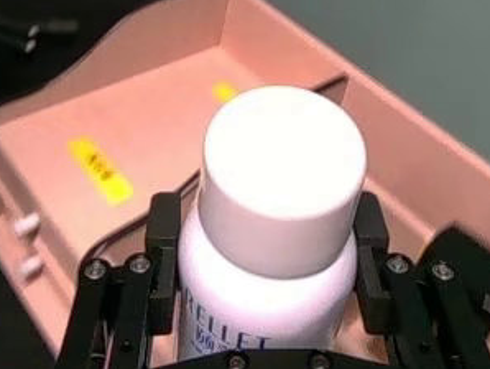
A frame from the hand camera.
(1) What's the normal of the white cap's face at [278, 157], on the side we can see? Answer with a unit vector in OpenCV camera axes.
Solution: (0.04, -0.64, -0.77)
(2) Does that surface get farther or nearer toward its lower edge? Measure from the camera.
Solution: nearer
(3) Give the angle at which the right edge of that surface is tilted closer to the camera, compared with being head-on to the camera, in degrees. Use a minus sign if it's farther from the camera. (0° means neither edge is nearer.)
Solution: -6
